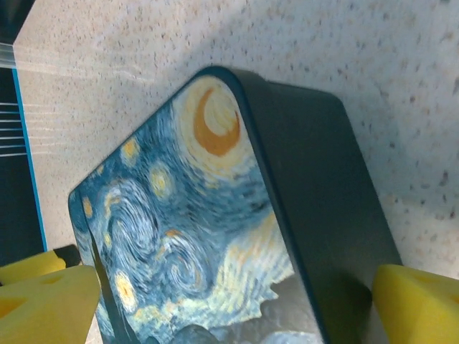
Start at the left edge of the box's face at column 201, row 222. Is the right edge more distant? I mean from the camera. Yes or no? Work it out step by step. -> Normal (right, down, forward): x=-0.68, y=0.13, z=-0.72
Result: No.
